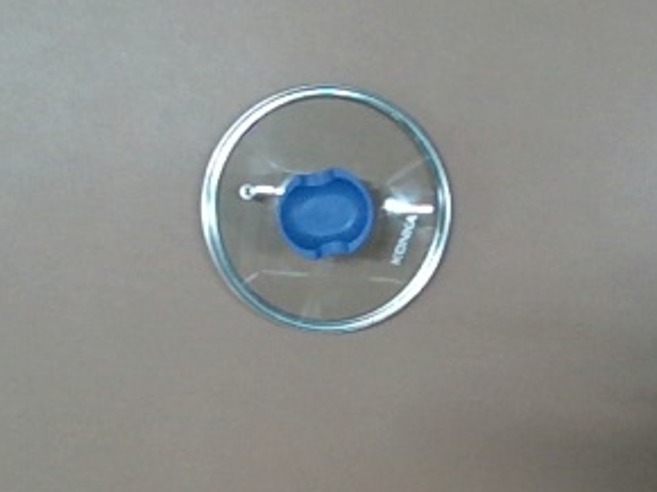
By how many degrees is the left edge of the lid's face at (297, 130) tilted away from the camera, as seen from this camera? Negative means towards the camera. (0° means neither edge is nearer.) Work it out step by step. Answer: Normal (right, down, forward): [-0.04, 0.07, -1.00]
Result: 4
